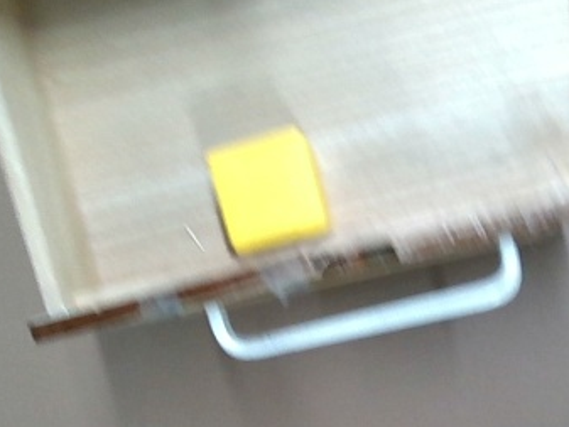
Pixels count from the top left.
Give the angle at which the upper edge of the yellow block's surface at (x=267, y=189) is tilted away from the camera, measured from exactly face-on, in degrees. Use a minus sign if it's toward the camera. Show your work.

Normal (right, down, forward): (-0.16, -0.09, -0.98)
Result: 7

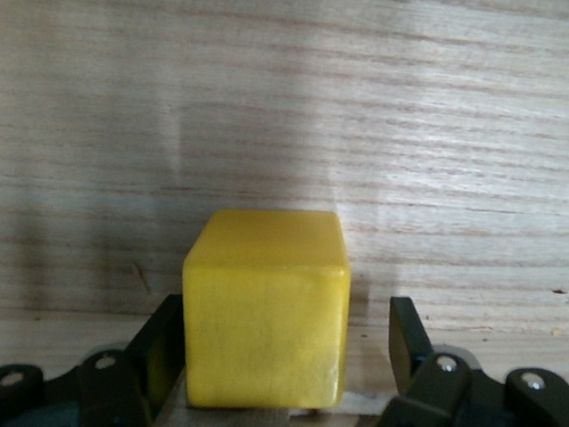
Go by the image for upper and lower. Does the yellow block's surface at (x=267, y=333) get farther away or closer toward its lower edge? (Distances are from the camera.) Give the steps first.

Normal (right, down, forward): (-0.04, 0.31, -0.95)
Result: farther away

